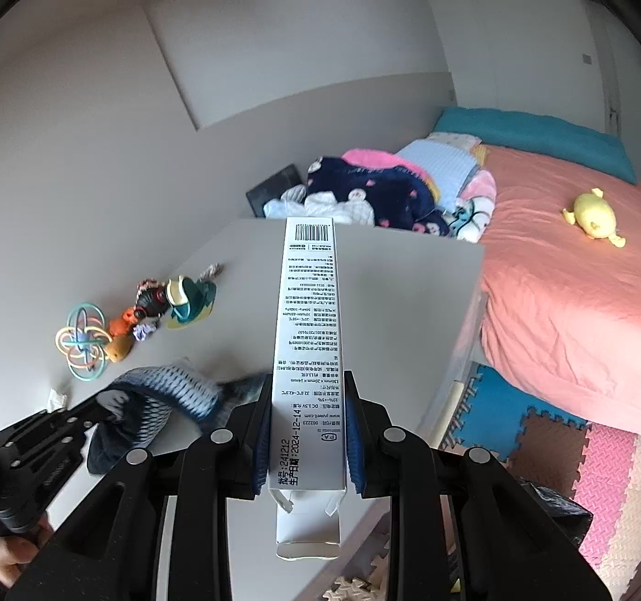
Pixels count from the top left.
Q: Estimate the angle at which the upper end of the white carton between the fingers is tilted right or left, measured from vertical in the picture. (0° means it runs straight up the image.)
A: Left by 1 deg
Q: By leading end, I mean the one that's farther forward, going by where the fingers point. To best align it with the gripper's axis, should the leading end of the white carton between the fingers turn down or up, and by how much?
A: Turn it down by 44 deg
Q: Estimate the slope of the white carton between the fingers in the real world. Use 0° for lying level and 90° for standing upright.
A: 14 deg
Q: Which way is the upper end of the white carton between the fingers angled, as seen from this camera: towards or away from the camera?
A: Away
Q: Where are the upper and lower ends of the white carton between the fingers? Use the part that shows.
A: <306, 217> and <310, 559>
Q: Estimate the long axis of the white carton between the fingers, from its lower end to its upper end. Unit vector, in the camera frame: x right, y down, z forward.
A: [-0.03, -0.83, 0.55]
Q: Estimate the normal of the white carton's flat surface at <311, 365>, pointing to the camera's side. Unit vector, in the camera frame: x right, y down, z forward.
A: [0.04, -0.57, -0.82]
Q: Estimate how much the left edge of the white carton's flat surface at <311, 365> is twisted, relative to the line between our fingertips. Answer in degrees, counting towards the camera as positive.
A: 0
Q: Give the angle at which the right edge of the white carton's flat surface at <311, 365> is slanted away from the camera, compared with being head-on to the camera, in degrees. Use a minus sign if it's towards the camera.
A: 1
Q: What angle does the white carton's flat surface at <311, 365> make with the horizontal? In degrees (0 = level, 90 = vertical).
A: 21 deg
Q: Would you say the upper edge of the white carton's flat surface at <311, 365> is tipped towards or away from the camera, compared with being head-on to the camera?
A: Away
